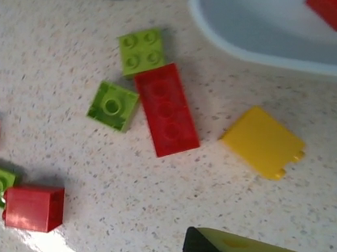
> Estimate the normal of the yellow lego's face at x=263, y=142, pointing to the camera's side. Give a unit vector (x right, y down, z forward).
(-0.05, -0.07, -1.00)
